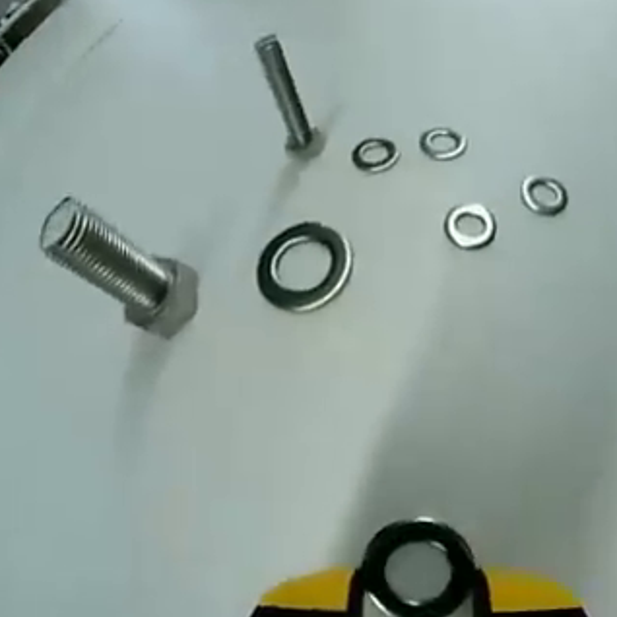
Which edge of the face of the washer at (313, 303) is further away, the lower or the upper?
upper
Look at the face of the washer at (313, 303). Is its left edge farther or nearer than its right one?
farther
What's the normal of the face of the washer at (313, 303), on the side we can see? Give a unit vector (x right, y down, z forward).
(-0.27, -0.37, -0.89)
